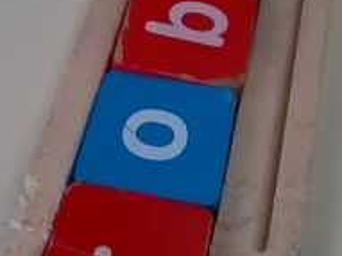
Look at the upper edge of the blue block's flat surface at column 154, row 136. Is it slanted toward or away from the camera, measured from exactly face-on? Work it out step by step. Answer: Normal (right, down, forward): [0.08, -0.56, -0.83]
Result: Away from the camera.
